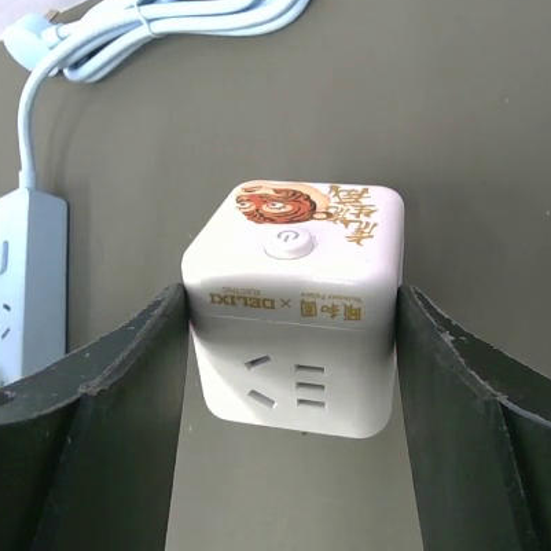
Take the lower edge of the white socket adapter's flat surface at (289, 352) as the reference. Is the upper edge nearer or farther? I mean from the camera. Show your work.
Normal (right, down, forward): (-0.26, 0.60, -0.75)
Result: nearer
